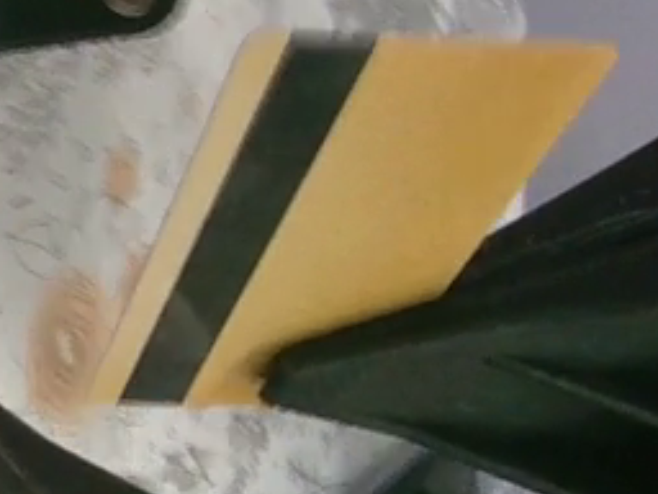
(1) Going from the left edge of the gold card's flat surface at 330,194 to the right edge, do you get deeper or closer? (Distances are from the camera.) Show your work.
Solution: Normal (right, down, forward): (0.32, 0.73, -0.61)
Result: Deeper.
